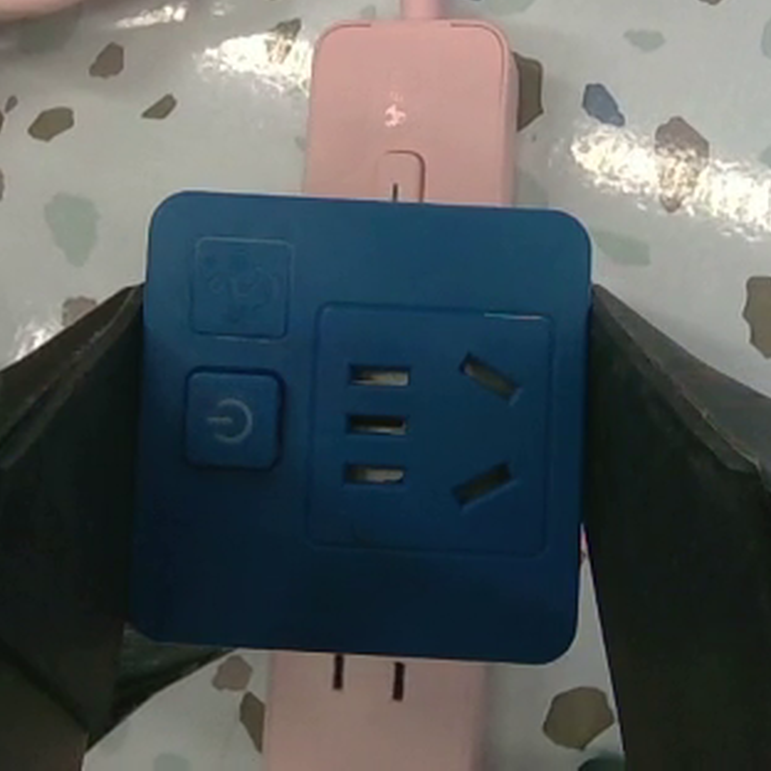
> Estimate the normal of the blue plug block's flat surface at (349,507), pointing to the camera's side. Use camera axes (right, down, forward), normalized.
x=-0.03, y=0.05, z=-1.00
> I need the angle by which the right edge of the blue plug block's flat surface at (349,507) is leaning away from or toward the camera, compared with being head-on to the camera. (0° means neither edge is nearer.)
4° toward
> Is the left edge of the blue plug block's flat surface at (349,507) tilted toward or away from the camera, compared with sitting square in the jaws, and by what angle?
2° away
